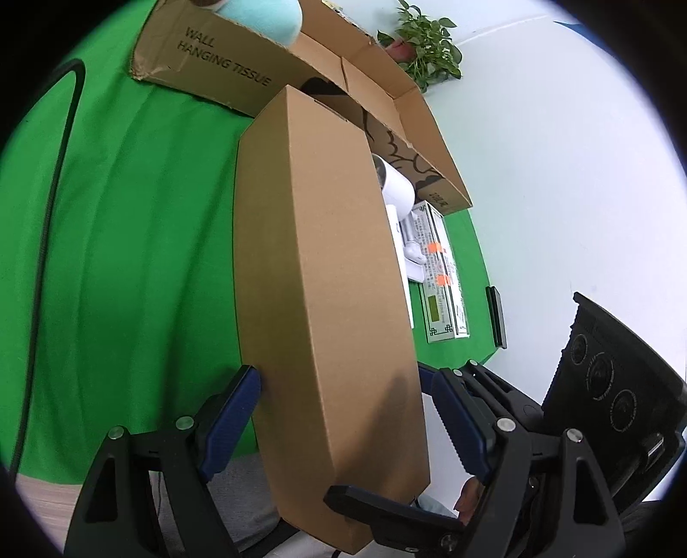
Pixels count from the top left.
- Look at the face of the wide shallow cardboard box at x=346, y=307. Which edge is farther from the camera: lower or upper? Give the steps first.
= Normal (right, down, forward): x=0.68, y=-0.33, z=-0.66
Result: upper
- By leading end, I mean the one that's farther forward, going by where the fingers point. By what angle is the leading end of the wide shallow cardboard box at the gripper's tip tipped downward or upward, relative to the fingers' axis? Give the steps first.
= Ends: upper x=303, y=84; lower x=359, y=552
Axis, lower to upper (right, down, forward): x=-0.13, y=-0.95, z=0.29
Fingers: x=0.00, y=-0.19, z=0.98
Result: 62° up
